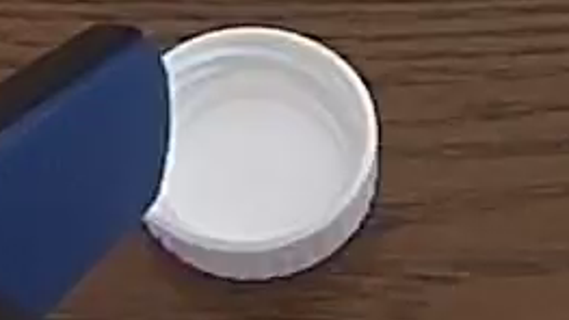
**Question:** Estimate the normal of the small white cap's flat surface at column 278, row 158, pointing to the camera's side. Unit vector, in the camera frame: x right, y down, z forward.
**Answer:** x=-0.11, y=-0.40, z=-0.91

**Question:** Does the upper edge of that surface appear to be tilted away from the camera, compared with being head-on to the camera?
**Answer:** yep

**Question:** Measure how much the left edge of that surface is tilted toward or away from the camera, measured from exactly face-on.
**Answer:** 7° away

